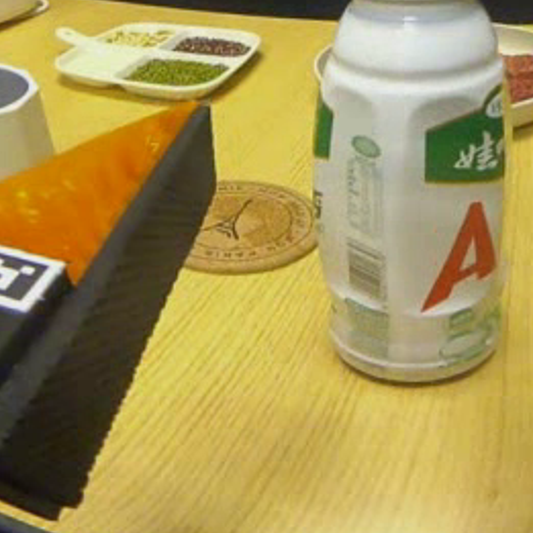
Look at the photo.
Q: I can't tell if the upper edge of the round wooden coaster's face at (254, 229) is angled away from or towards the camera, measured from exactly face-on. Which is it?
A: Away from the camera
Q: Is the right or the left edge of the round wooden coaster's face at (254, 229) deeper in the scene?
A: The left edge
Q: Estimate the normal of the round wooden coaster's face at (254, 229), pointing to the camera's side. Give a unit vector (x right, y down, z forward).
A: x=-0.13, y=-0.71, z=-0.69
